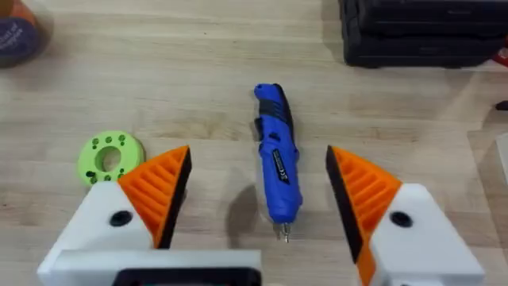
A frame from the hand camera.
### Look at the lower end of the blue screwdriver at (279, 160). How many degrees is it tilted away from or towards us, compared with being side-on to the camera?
17° towards

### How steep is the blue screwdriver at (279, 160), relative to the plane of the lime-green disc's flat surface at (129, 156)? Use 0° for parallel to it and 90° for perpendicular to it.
2°

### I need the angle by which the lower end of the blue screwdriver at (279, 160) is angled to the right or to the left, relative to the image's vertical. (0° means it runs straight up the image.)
5° right

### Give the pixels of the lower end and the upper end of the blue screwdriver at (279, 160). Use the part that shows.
(287, 242) and (272, 82)

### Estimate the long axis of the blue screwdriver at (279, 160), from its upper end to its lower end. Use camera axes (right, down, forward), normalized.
(0.06, 0.94, -0.34)

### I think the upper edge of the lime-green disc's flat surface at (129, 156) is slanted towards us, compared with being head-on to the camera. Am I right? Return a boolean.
false

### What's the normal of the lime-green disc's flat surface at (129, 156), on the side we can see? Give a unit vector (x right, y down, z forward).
(-0.02, -0.30, -0.95)

